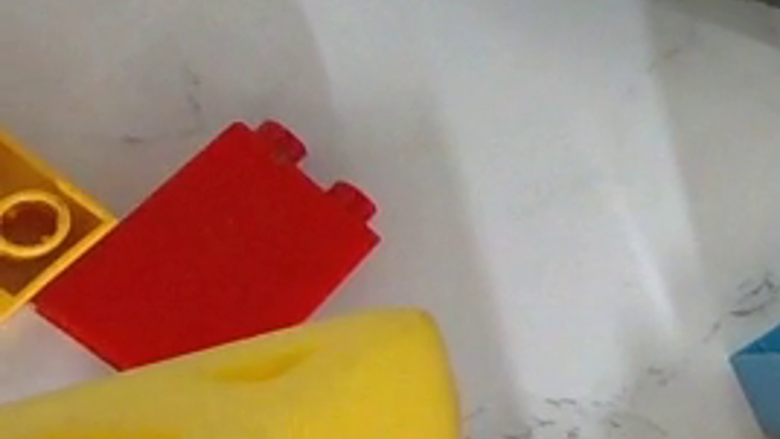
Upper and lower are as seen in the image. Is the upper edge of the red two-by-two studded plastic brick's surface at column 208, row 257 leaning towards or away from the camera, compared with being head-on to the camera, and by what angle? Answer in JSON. {"direction": "away", "degrees": 5}
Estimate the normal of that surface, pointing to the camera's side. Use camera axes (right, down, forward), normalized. [0.23, -0.10, -0.97]
